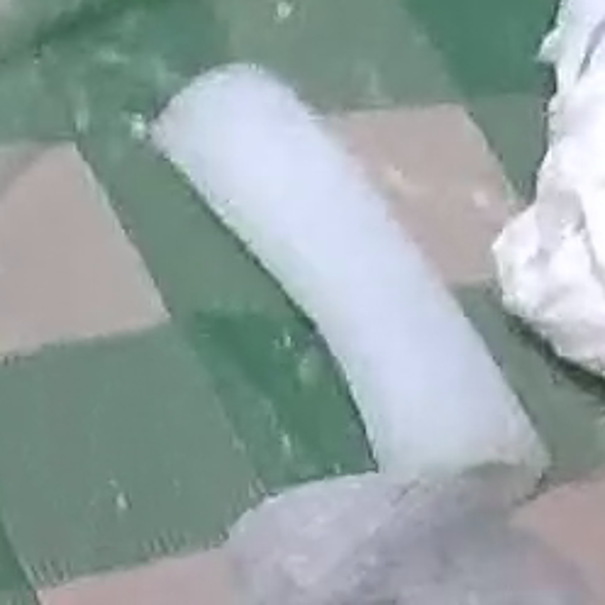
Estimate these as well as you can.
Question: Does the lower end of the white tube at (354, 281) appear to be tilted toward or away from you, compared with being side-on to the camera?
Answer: Toward me.

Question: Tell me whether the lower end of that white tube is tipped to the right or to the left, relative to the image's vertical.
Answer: To the right.

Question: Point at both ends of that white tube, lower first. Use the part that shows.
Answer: (498, 497) and (199, 75)

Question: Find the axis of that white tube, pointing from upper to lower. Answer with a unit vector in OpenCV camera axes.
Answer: x=0.46, y=0.73, z=-0.51

